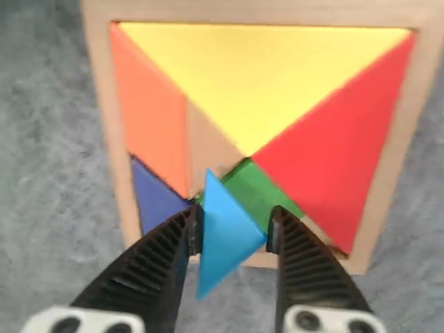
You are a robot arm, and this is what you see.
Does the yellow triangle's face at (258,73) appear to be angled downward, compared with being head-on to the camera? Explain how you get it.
Normal (right, down, forward): [-0.07, 0.47, -0.88]
Result: yes
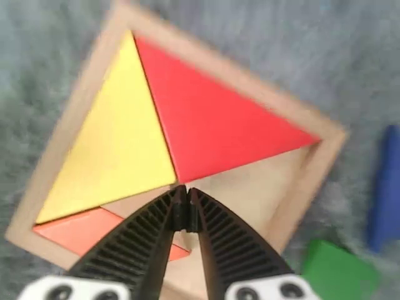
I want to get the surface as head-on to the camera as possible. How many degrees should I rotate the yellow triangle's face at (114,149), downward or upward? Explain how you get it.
Normal (right, down, forward): [-0.03, 0.08, -1.00]
Result: turn it up by 5°
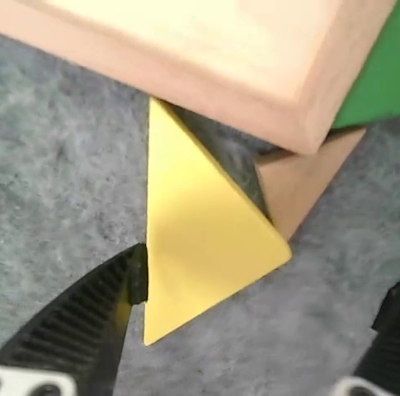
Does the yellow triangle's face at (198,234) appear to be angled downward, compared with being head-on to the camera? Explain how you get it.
Normal (right, down, forward): [-0.05, 0.38, -0.92]
Result: yes
